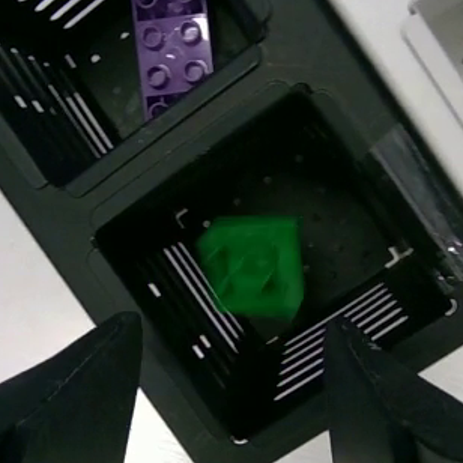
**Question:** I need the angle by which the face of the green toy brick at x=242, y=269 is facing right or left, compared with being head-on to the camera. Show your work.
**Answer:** Normal (right, down, forward): (-0.17, -0.02, -0.99)
Result: 9 degrees left

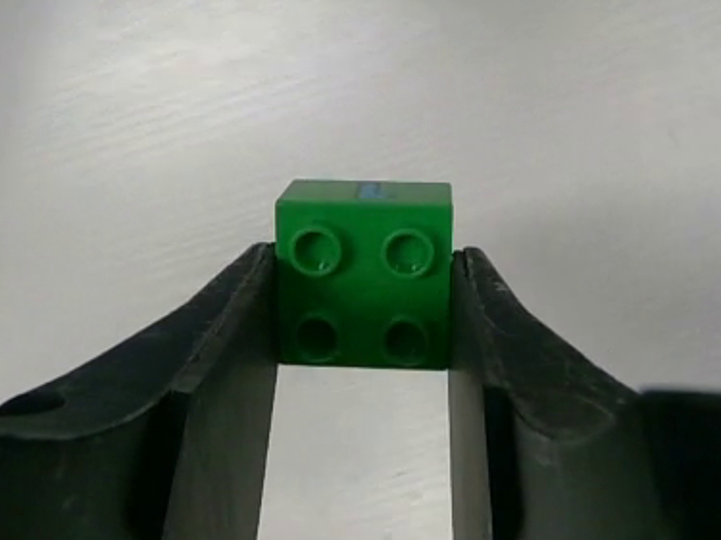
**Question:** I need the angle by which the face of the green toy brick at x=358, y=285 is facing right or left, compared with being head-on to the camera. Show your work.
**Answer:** Normal (right, down, forward): (-0.11, 0.25, -0.96)
Result: 7 degrees left

